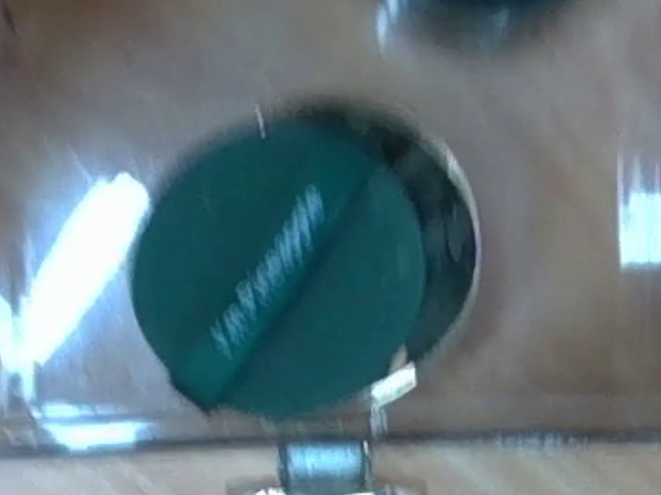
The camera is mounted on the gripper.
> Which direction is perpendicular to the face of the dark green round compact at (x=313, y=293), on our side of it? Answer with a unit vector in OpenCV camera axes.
x=0.09, y=-0.05, z=-0.99
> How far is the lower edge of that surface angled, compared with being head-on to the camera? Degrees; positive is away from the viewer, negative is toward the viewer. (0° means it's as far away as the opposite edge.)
-1
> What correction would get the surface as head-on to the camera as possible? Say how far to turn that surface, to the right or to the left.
Turn it left by 5°
